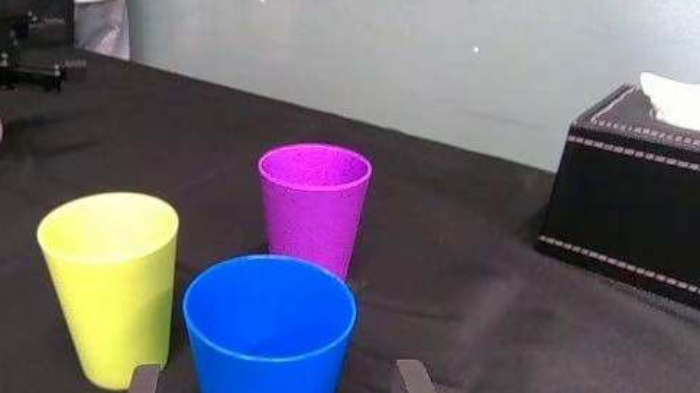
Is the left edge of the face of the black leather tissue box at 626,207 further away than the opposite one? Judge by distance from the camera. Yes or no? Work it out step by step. Normal (right, down, forward): x=-0.57, y=0.31, z=-0.76
Result: Yes
